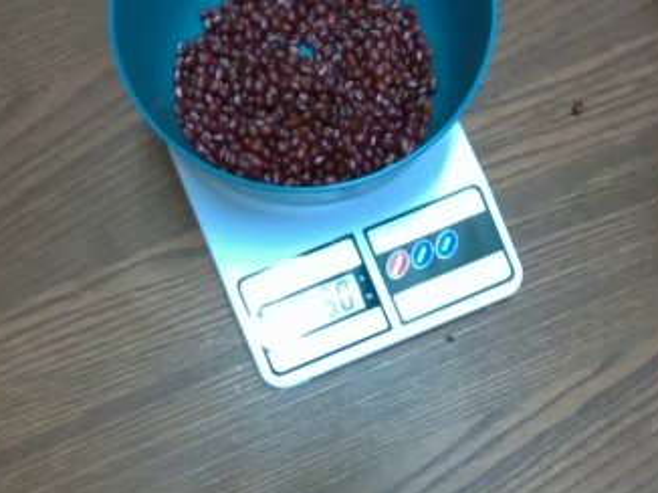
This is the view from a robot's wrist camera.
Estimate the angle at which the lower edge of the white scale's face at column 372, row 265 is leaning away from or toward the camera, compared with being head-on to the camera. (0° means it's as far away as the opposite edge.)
10 deg toward

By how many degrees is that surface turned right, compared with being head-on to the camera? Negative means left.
6

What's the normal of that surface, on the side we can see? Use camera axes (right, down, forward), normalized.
x=0.04, y=-0.19, z=-0.98

